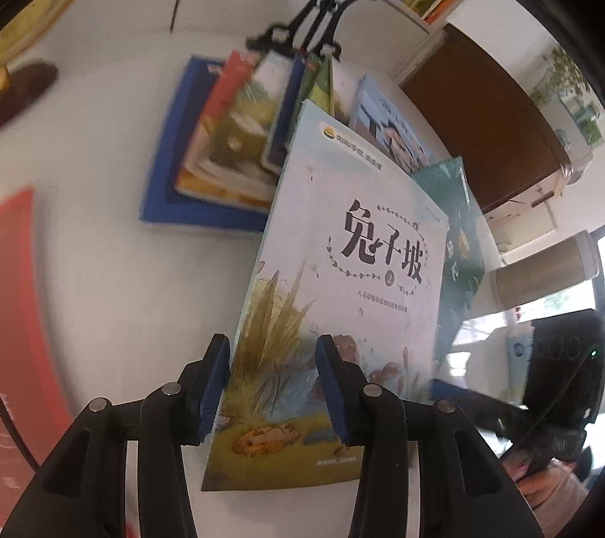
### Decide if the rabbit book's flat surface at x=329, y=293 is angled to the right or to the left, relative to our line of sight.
To the right

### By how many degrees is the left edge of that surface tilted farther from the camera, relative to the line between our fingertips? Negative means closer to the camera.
-24

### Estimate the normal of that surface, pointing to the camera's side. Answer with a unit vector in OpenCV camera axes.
[0.52, -0.06, -0.85]

